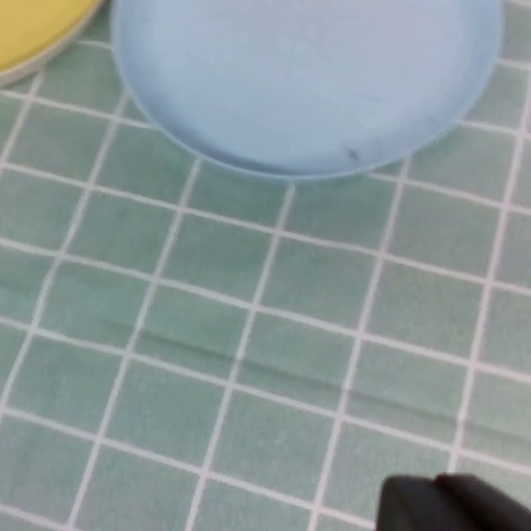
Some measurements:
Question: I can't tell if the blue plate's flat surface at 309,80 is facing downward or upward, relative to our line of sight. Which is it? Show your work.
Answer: Normal (right, down, forward): [0.10, -0.39, -0.92]
Result: upward

